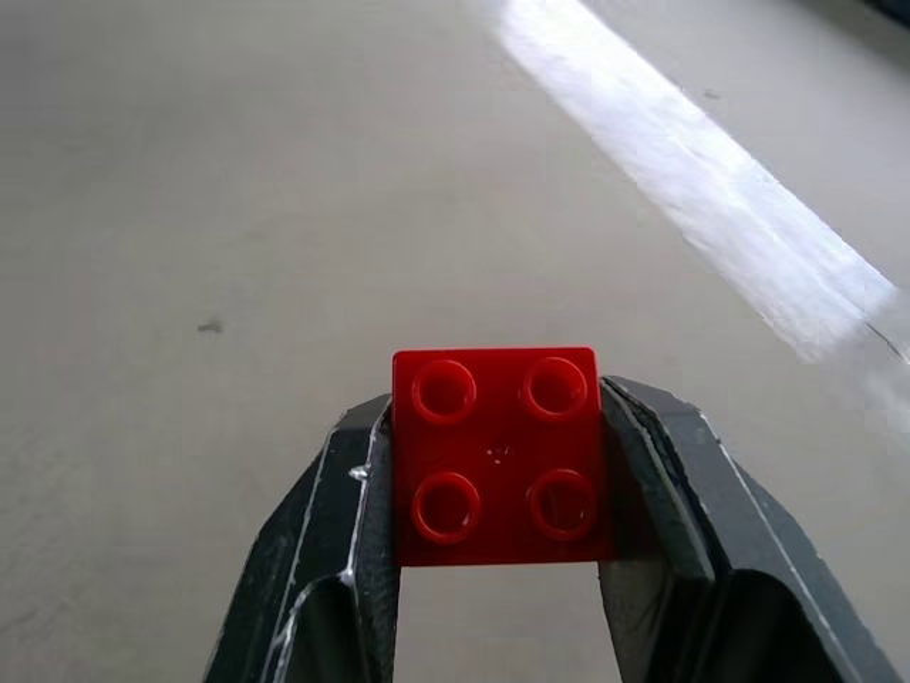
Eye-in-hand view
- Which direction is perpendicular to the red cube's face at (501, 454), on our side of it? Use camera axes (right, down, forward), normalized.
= (-0.03, -0.28, -0.96)
